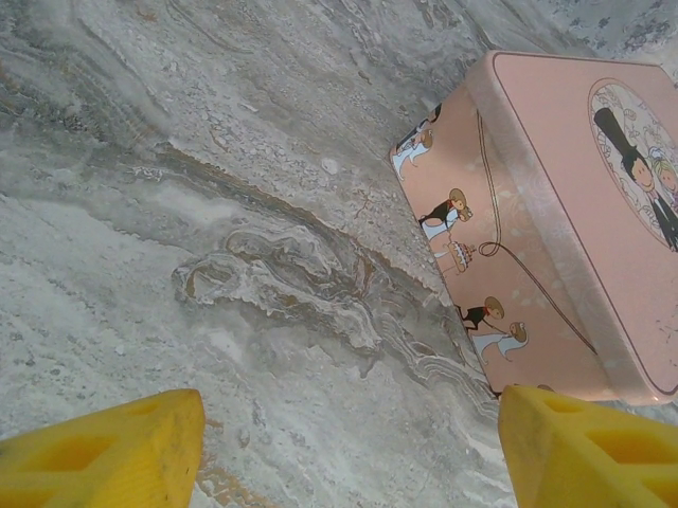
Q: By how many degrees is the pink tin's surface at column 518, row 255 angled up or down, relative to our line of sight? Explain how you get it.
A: Normal (right, down, forward): [-0.82, 0.25, -0.51]
Result: 18° down
